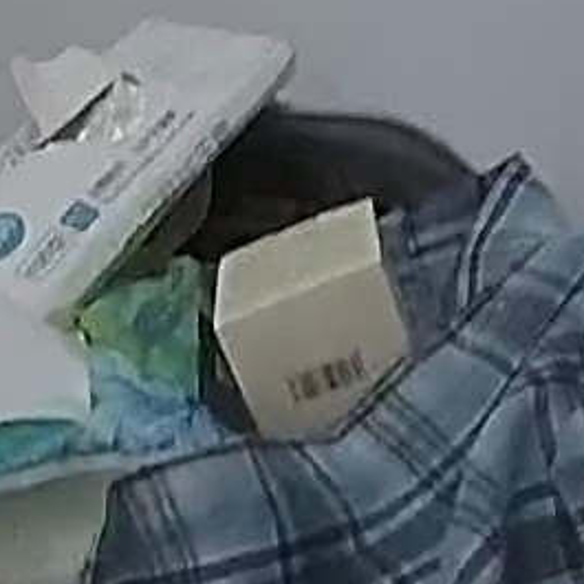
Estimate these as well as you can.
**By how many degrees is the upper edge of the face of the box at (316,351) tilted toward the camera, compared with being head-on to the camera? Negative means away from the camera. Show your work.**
Normal (right, down, forward): x=-0.05, y=0.20, z=-0.98
Result: 14

